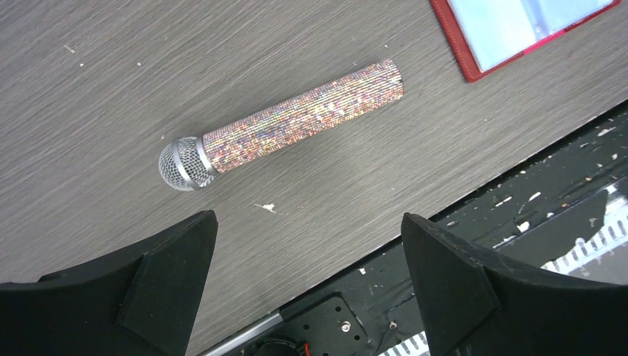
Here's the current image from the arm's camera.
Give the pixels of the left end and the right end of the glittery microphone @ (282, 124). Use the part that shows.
(162, 177) and (400, 73)
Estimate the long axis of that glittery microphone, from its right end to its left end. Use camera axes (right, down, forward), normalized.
[-0.92, 0.40, 0.01]
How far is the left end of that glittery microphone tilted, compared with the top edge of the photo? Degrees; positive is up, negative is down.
-24
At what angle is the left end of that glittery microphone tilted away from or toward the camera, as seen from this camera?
away by 2 degrees
